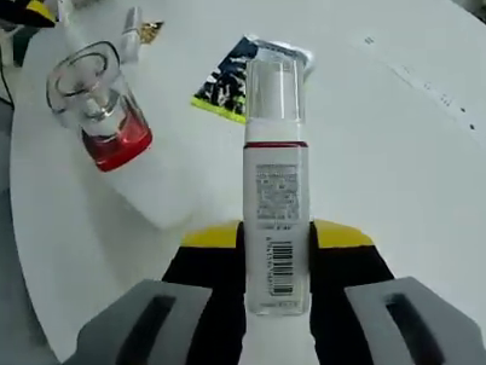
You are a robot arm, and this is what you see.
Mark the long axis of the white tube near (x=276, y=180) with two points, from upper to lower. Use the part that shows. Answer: (x=273, y=41) and (x=279, y=316)
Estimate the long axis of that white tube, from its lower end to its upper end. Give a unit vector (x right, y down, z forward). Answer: x=0.00, y=-1.00, z=0.02
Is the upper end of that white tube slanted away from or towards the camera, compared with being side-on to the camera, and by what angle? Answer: 2 degrees away
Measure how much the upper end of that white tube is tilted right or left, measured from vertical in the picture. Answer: 1 degree left
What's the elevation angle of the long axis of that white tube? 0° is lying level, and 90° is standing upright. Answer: 22 degrees
